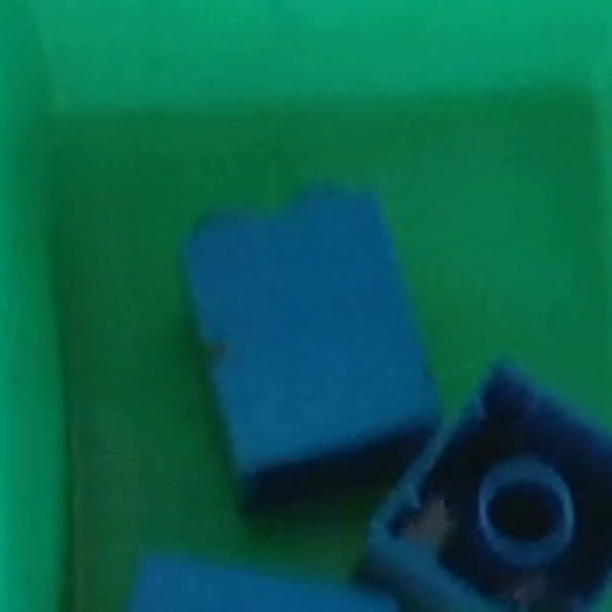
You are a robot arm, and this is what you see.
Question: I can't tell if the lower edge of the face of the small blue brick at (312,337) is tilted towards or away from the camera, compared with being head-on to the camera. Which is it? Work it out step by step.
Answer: Normal (right, down, forward): x=0.05, y=-0.38, z=-0.92
Result: towards

